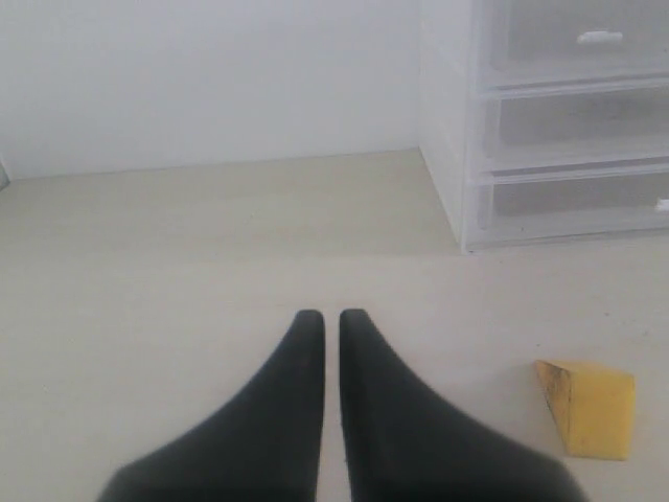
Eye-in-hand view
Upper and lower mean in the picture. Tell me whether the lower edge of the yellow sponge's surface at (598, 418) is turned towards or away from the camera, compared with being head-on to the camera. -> Away.
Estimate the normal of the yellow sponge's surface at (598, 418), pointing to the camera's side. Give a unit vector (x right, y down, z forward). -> x=-0.20, y=0.19, z=-0.96
